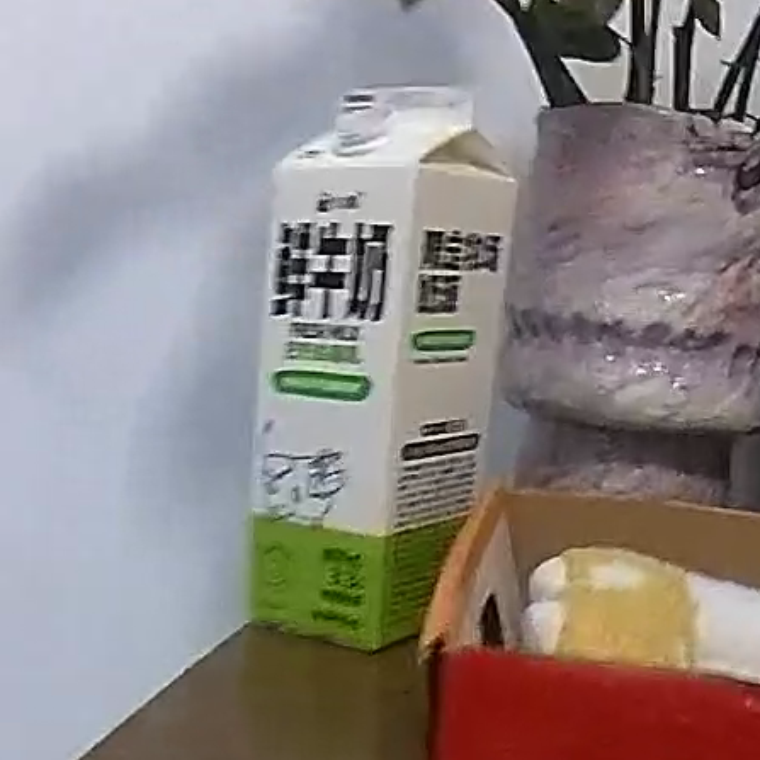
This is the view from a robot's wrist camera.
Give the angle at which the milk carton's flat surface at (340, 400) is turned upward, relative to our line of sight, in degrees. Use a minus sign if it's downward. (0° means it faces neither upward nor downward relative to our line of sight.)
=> -5
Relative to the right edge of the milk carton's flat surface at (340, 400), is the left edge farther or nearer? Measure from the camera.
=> Farther.
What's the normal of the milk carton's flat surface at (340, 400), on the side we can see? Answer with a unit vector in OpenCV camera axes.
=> x=-0.60, y=0.04, z=-0.80
